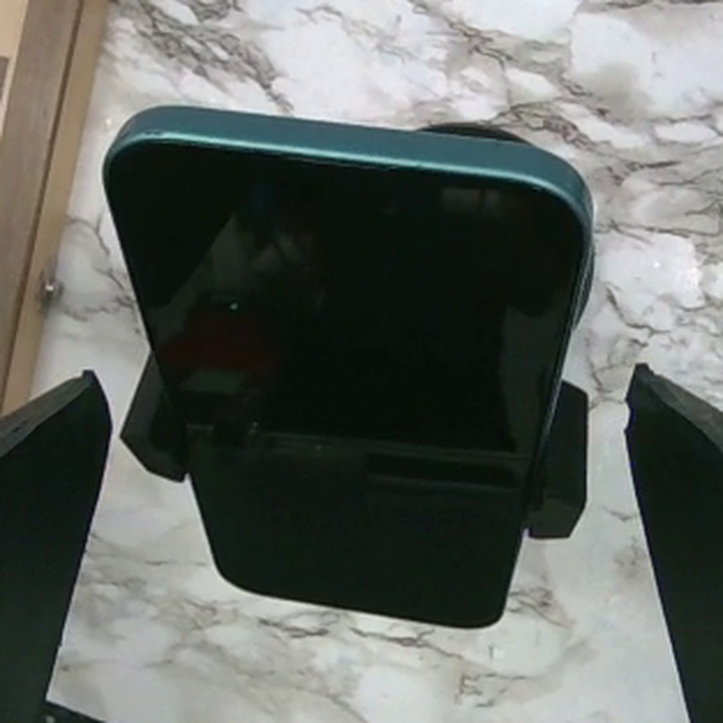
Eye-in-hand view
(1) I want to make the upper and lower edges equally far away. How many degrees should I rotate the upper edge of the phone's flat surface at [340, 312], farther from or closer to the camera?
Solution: turn it farther from the camera by 45°
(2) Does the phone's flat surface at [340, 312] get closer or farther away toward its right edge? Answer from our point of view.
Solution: closer
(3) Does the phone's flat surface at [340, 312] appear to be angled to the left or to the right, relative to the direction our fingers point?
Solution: to the left
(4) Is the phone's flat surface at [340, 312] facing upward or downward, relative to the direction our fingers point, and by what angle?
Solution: upward by 7°
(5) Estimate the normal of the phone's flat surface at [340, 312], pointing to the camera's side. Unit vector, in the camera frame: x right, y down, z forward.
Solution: x=-0.18, y=0.73, z=-0.66
